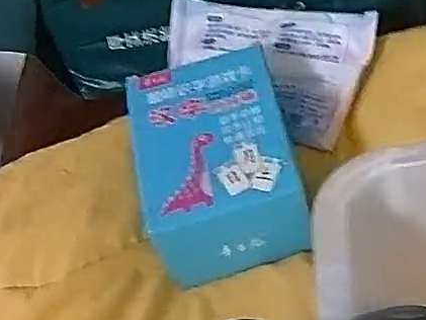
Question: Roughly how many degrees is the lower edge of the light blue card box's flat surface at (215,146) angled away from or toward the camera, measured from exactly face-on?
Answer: Toward by 35°

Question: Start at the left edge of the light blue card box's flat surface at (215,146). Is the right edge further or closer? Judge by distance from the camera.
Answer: Closer

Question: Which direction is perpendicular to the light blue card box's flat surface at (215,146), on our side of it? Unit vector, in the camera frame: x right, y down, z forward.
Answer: (-0.23, -0.55, -0.81)

